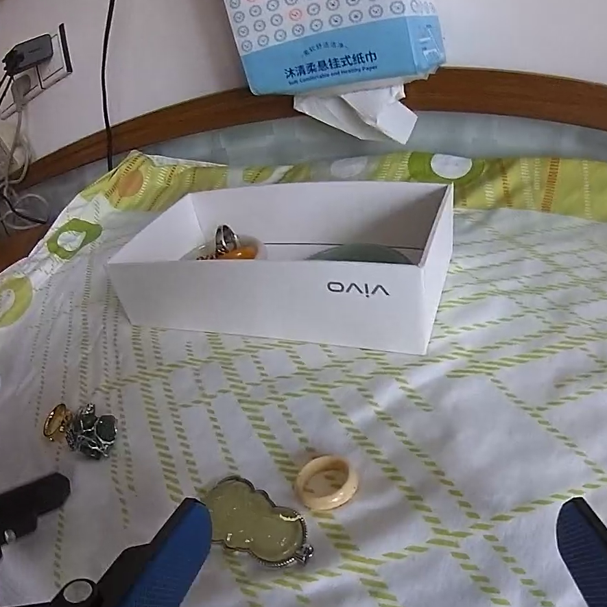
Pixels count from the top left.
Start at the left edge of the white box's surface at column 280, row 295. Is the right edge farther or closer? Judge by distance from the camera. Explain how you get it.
Normal (right, down, forward): (-0.37, 0.60, -0.71)
Result: closer
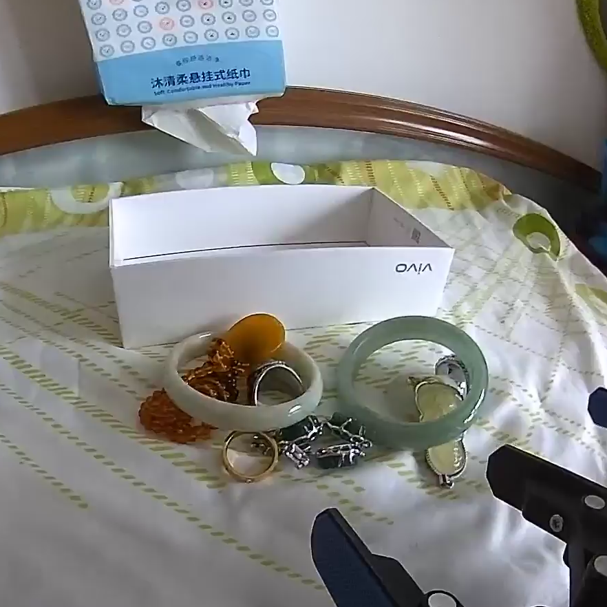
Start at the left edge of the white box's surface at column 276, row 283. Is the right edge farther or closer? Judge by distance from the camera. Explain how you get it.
Normal (right, down, forward): (0.35, 0.55, -0.76)
Result: farther
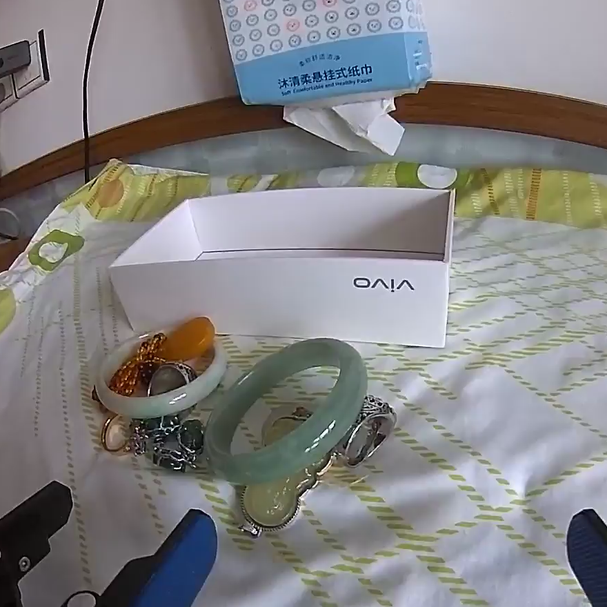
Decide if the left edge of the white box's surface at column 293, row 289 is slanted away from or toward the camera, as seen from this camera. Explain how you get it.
Normal (right, down, forward): (-0.29, 0.57, -0.77)
Result: away
